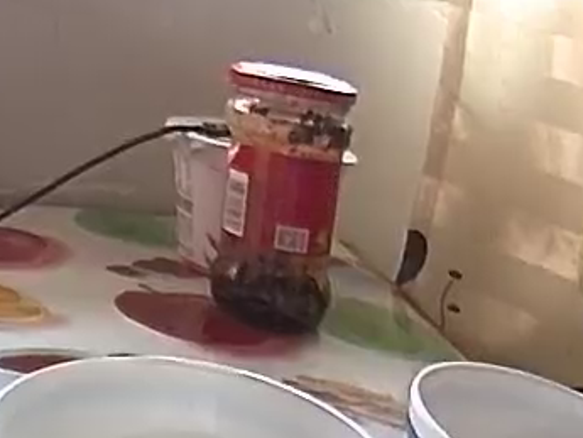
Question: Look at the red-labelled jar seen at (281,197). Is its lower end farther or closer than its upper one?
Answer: Farther.

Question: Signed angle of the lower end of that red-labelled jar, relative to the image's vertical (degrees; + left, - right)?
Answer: 7

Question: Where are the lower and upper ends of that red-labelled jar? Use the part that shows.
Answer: (264,328) and (295,67)

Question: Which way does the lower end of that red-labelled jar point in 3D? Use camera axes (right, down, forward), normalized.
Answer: [-0.17, 0.97, 0.20]

